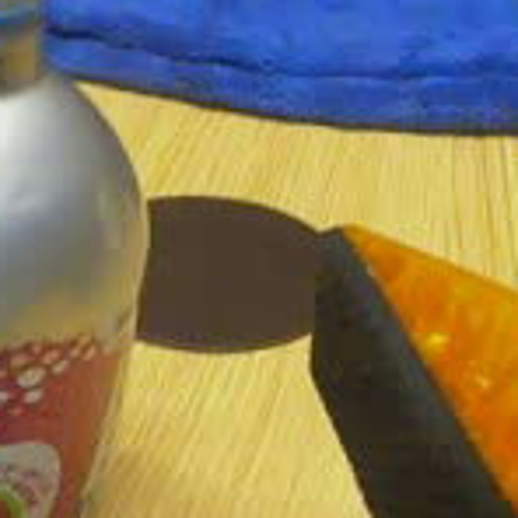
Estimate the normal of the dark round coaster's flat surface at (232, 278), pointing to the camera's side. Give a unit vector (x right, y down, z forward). x=0.12, y=-0.79, z=-0.61
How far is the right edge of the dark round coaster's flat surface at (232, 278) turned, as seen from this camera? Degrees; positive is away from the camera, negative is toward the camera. 10
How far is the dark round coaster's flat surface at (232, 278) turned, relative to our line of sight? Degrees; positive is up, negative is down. 51
